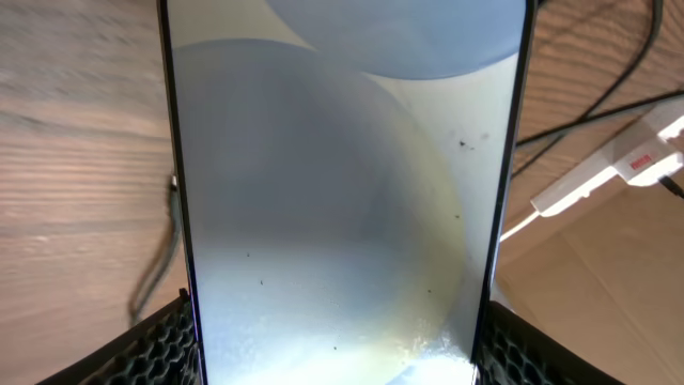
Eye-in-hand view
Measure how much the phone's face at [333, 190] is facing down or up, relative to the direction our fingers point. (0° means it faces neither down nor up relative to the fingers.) Up by 10°.
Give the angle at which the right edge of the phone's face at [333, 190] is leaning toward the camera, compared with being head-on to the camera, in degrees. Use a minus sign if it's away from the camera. 3
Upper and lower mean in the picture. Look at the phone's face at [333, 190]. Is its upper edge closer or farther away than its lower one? Closer.
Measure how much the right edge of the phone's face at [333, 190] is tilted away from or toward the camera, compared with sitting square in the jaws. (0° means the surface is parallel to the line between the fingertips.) Toward by 1°.
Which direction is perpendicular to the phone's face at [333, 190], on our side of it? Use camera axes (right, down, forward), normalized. (-0.02, 0.27, -0.96)
